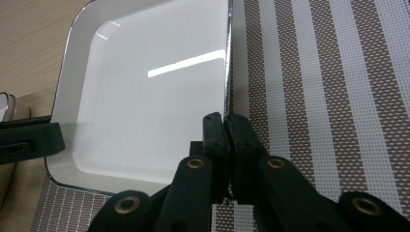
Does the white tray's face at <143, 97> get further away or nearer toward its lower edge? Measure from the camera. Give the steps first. Normal (right, down, forward): [-0.38, -0.22, -0.90]
Result: nearer
